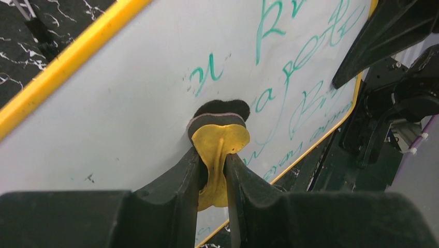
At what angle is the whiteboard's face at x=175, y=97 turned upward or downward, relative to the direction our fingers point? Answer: 3° up
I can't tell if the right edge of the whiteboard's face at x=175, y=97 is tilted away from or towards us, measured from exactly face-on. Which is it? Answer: Away
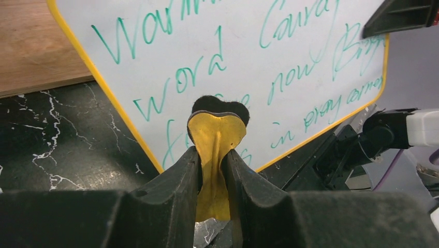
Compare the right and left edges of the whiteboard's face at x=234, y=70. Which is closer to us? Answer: Left
